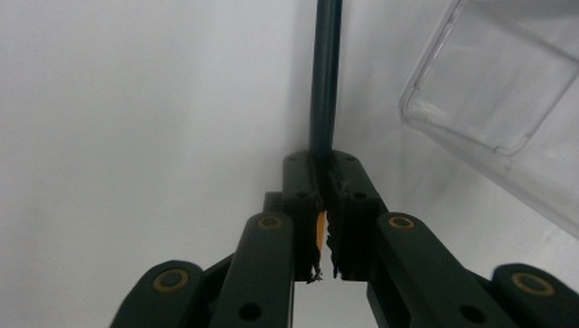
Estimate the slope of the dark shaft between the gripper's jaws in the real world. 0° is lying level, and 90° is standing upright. 2 degrees
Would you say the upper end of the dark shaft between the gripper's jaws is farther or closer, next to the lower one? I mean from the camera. Closer
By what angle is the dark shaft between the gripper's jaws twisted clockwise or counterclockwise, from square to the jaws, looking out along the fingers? 1 degree CW
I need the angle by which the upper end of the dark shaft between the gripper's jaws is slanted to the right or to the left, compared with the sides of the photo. 4 degrees right
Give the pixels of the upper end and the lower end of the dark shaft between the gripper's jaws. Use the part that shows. (x=330, y=0) and (x=319, y=161)
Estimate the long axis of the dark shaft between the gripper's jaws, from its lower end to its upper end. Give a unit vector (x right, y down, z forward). (0.03, -0.92, -0.39)
